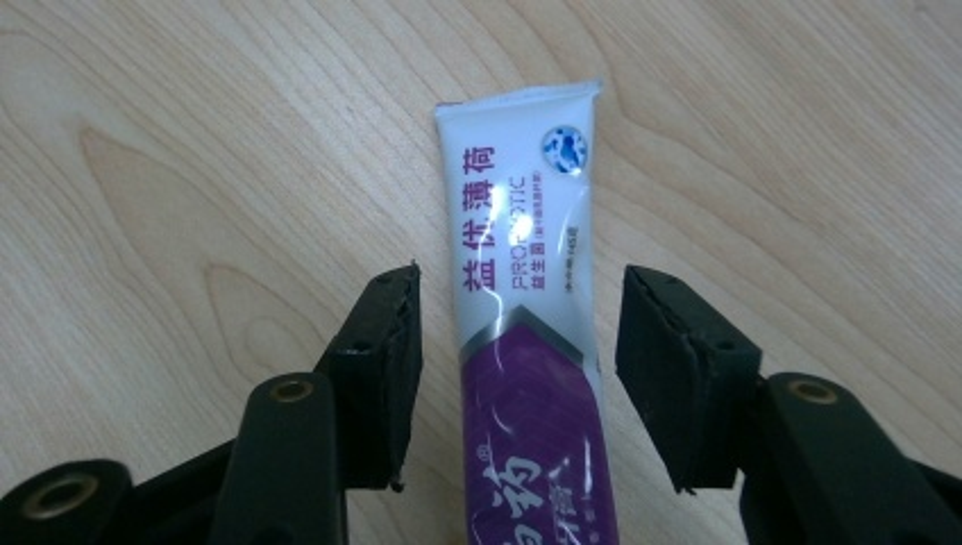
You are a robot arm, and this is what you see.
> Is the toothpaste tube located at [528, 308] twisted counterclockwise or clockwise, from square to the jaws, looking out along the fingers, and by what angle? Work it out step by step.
Ends: upper [512, 88]; lower [544, 544]
Axis, lower to upper (right, down, forward): x=-0.05, y=-0.97, z=0.22
Fingers: x=-0.01, y=-0.31, z=0.95
Result: CCW by 4 degrees
